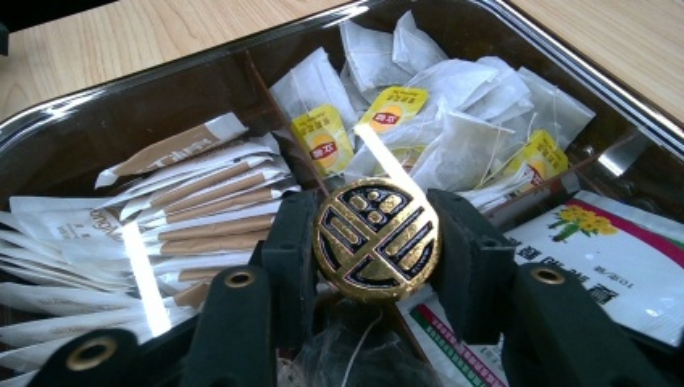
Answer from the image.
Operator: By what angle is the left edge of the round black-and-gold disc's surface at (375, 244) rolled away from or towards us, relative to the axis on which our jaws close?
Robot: away by 6°
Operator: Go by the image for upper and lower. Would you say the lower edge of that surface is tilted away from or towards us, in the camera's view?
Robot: towards
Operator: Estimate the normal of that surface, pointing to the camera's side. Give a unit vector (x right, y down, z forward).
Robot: [-0.10, -0.49, -0.87]
